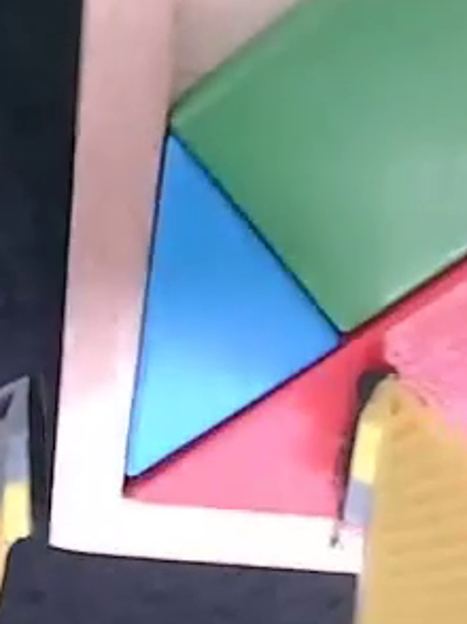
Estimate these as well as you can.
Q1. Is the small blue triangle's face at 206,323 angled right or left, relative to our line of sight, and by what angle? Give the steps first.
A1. Normal (right, down, forward): (0.08, 0.46, -0.88)
Result: Right by 4°.

